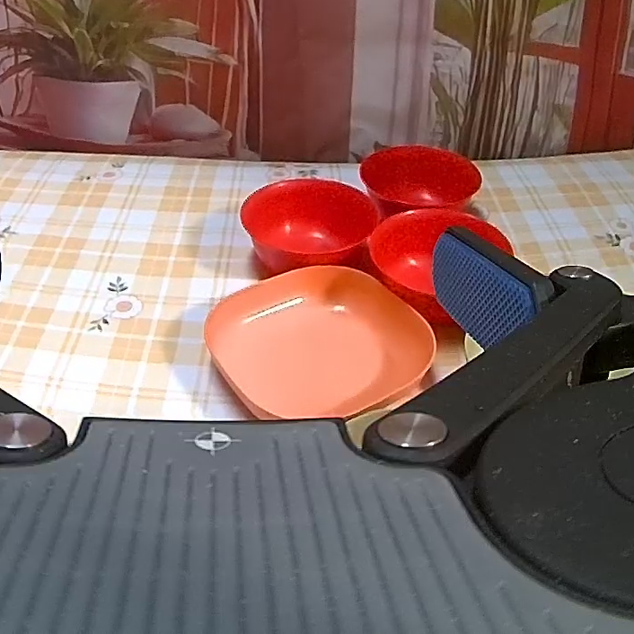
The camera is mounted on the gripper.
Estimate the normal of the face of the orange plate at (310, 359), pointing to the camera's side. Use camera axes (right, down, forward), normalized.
(0.07, -0.72, -0.69)
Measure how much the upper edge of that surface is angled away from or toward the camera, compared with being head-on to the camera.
42 degrees away
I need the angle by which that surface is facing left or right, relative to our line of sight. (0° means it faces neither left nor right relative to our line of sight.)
5 degrees right
